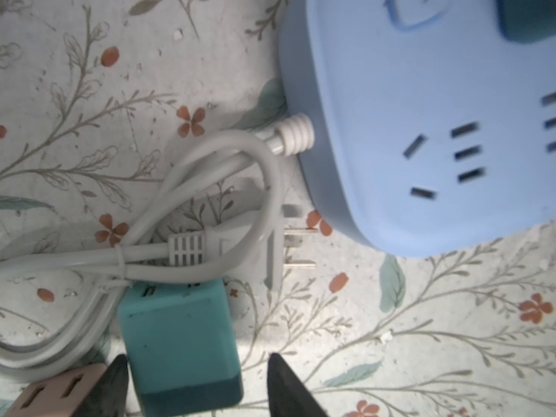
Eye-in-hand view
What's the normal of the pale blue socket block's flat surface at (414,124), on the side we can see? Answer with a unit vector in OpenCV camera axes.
[0.26, 0.15, -0.95]

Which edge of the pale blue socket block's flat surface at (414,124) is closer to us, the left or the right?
Left.

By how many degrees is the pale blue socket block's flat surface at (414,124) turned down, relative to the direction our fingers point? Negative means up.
-15

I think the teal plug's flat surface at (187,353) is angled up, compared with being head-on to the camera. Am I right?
No.

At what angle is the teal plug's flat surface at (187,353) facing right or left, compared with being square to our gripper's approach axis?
3 deg left.

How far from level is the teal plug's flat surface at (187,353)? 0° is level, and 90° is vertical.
2 deg.

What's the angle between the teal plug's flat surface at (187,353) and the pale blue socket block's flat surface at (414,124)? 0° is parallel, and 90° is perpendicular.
4 deg.

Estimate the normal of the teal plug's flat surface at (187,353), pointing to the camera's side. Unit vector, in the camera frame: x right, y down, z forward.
[0.27, 0.09, -0.96]

